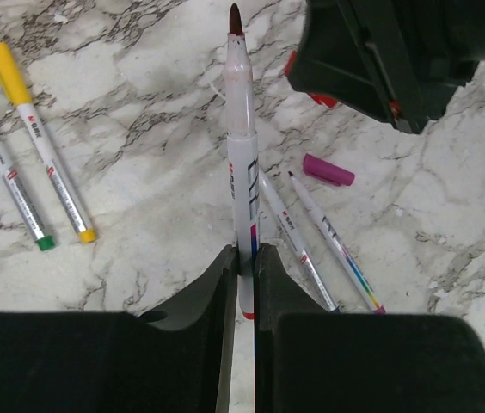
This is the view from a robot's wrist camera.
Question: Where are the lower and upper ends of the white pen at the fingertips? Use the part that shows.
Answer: (251, 318) and (234, 3)

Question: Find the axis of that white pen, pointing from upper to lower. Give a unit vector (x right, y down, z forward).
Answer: [0.05, 0.82, 0.57]

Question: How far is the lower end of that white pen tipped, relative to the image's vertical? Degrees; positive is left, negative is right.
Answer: -3

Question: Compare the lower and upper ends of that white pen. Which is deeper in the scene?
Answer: lower

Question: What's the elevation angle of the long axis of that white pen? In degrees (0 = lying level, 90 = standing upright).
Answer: 37°

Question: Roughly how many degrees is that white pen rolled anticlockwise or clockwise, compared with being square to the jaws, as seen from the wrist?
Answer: 1° anticlockwise

